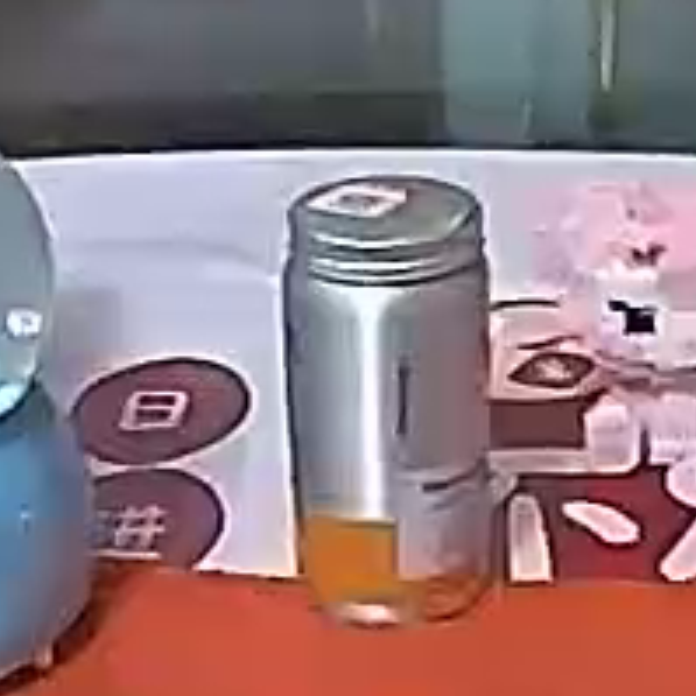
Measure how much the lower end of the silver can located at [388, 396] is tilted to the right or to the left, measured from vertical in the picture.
Right by 2 deg.

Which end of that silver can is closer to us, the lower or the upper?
Upper.

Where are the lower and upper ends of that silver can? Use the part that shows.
[396, 619] and [381, 173]

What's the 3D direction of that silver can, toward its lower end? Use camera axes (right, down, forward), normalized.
[0.05, 0.93, 0.37]

